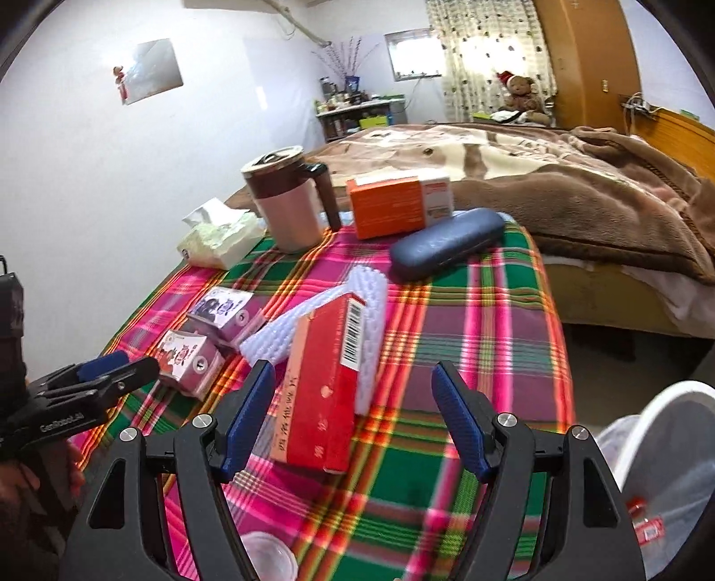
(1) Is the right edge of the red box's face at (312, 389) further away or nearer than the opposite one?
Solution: nearer
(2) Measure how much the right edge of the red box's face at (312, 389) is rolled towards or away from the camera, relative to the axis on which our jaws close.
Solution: towards by 45°
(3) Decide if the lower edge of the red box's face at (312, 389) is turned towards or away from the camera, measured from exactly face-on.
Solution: towards
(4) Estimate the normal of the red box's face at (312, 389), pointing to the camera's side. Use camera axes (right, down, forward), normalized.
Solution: x=-0.69, y=-0.48, z=-0.55
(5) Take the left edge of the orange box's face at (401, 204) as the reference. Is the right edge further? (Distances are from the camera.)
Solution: yes
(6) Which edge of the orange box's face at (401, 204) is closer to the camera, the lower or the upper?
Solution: upper
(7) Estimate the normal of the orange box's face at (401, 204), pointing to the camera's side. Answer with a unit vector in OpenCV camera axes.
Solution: x=0.08, y=0.51, z=-0.86
